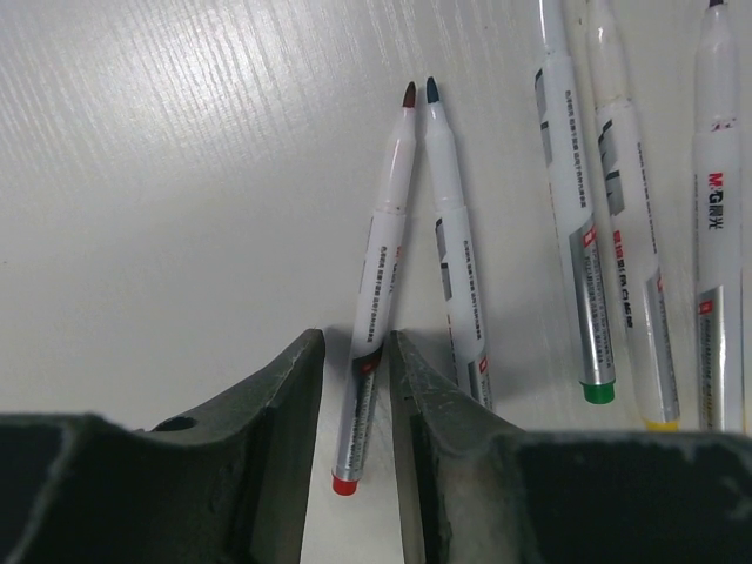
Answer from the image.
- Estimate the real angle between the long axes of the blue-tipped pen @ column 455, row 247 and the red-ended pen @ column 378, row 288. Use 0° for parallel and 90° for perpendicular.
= 19°
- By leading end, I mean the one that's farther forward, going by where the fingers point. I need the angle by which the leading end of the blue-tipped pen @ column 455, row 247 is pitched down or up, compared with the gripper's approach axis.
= 52° up
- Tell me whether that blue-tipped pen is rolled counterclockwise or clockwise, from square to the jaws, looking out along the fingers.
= Counterclockwise
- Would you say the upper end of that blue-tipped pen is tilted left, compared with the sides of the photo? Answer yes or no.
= Yes
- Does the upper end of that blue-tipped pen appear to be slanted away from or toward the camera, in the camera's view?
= Toward the camera
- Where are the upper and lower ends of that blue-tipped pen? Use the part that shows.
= column 431, row 77 and column 478, row 410
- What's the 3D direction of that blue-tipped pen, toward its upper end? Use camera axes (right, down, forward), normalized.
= (-0.17, -0.97, -0.19)
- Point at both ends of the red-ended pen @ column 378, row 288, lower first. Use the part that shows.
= column 344, row 495 and column 412, row 82
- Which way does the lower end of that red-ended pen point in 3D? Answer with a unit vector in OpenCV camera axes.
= (-0.15, 0.95, 0.26)
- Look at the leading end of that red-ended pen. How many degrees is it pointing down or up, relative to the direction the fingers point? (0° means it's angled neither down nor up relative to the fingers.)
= 56° up
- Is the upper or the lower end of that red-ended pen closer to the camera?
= The upper end
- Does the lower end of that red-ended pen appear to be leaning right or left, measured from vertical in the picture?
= Left
